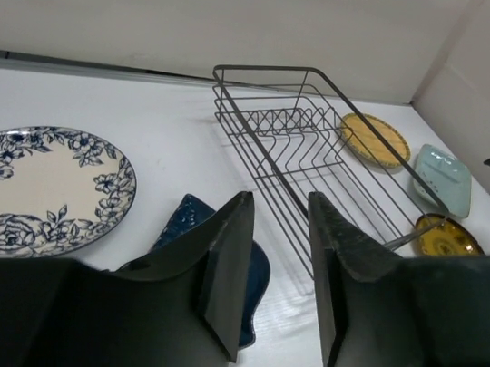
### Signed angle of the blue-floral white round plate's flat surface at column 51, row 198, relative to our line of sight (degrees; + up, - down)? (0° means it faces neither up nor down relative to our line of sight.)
39

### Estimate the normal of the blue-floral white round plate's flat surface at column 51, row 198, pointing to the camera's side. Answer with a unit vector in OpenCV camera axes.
(0.26, -0.65, -0.71)

